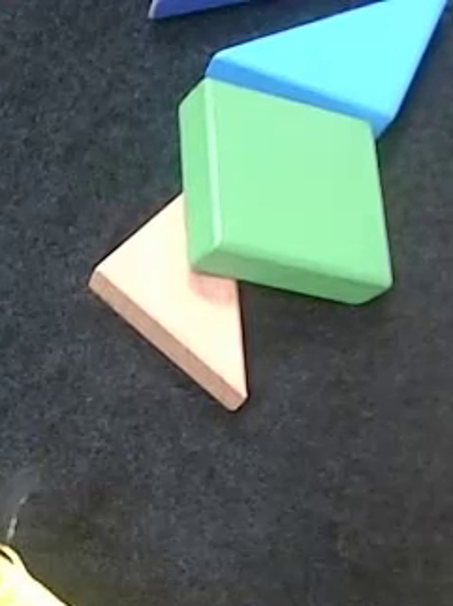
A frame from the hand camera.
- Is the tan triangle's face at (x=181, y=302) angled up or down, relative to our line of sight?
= Up
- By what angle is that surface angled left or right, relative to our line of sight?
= Right by 15°
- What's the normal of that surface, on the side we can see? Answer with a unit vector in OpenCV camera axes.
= (0.28, -0.33, -0.90)
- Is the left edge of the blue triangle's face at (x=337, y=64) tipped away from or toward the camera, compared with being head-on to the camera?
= Toward
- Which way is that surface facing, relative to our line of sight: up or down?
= Up
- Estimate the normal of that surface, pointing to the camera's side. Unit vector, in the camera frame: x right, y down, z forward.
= (0.28, -0.41, -0.87)
